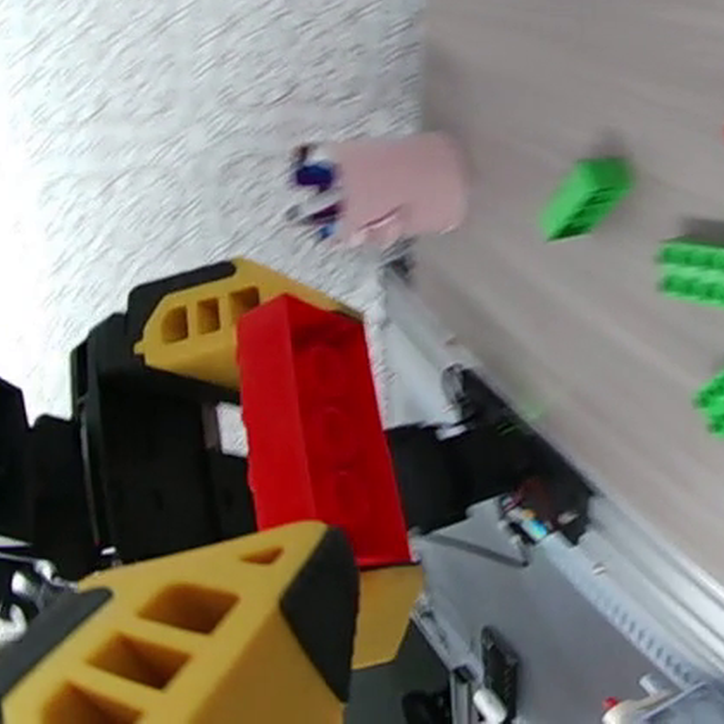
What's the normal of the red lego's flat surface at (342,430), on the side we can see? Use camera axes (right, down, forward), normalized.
(0.62, -0.37, -0.69)
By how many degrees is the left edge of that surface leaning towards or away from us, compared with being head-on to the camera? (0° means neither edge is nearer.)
39° towards.
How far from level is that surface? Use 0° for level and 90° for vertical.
62°.
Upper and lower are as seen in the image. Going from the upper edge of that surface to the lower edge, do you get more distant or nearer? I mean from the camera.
Nearer.
